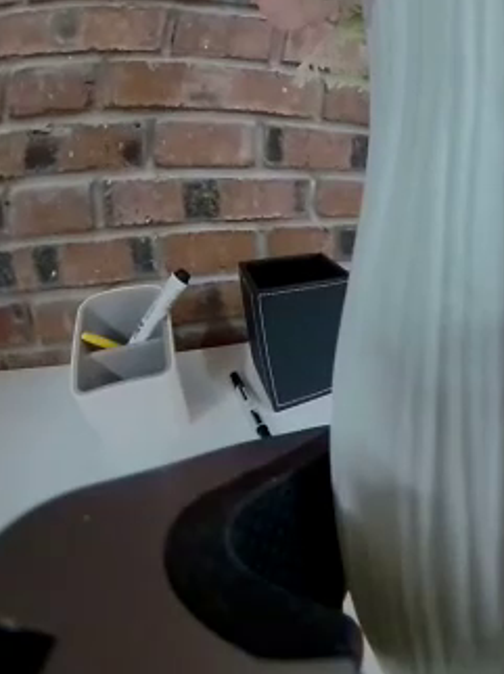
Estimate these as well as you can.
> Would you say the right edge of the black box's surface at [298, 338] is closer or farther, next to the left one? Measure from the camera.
Farther
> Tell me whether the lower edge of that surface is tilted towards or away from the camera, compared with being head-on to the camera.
Away
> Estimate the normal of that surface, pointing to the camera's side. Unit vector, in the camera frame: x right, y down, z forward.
(0.16, 0.46, -0.88)
